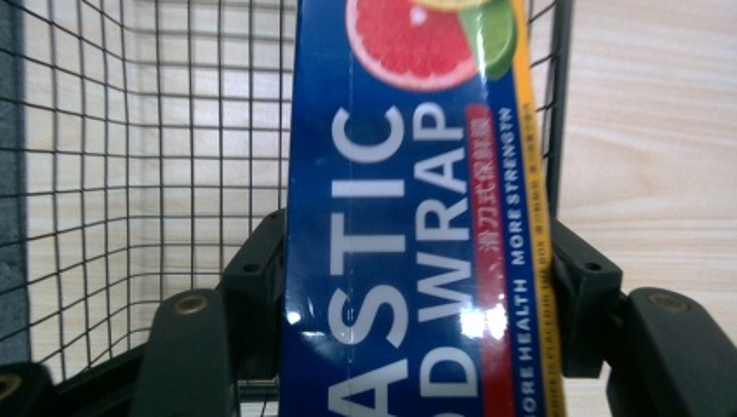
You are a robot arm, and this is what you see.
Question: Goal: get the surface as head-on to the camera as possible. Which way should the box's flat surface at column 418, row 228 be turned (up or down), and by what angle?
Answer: Turn it down by 5°.

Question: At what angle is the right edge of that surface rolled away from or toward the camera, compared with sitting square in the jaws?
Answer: Away from the camera by 1°.

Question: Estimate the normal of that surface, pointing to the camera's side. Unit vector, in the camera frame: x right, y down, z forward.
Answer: x=0.02, y=-0.14, z=-0.99

